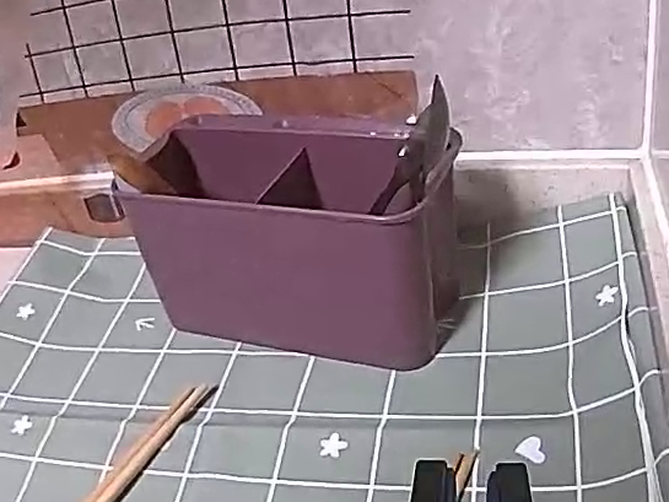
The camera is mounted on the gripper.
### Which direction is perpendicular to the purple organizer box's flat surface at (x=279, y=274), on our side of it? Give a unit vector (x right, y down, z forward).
[-0.39, 0.61, -0.69]

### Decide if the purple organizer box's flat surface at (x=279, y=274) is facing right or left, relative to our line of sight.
Left.

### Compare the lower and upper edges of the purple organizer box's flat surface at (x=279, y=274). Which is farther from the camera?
The lower edge.

